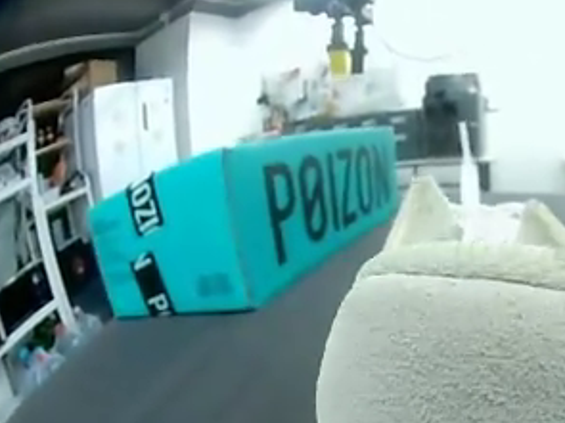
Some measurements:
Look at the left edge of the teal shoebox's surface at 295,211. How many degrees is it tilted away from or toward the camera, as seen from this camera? toward the camera by 54°
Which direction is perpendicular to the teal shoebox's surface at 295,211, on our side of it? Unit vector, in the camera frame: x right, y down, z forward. x=0.78, y=-0.09, z=-0.62
